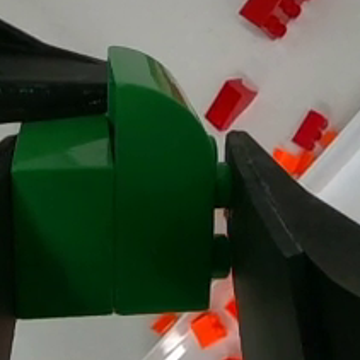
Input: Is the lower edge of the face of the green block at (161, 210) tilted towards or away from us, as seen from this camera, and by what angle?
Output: Away from us by 20°
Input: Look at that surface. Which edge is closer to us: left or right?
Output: The left edge
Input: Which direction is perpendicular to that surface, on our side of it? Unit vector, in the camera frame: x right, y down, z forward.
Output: x=0.17, y=0.30, z=-0.94
